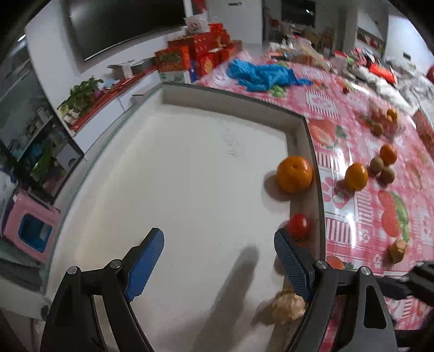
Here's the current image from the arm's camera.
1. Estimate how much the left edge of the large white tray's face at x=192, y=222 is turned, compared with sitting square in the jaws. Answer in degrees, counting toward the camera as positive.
5
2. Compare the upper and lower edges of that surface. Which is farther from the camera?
The upper edge
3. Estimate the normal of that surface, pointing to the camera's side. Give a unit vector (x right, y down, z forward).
(0.10, -0.54, -0.84)
